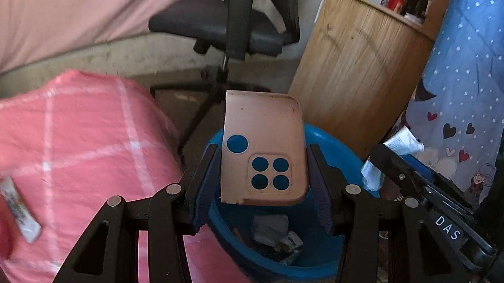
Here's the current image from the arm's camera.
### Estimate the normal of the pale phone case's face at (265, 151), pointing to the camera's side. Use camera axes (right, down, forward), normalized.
(0.01, -0.37, -0.93)

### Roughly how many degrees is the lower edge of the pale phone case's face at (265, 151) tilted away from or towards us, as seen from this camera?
Towards by 19°.

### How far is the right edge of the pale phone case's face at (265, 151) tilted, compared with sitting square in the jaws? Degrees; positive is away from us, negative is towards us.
2

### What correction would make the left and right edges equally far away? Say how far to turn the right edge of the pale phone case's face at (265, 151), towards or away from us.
Turn it towards us by 4°.

